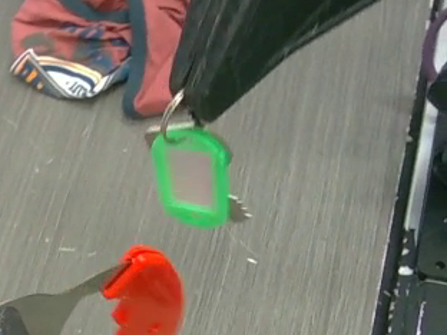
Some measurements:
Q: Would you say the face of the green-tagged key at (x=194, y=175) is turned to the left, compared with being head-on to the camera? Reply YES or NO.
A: YES
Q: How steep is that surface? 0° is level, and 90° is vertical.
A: 74°
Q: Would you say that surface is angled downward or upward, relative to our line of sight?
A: downward
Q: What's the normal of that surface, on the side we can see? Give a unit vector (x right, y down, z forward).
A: x=-0.41, y=0.62, z=-0.67
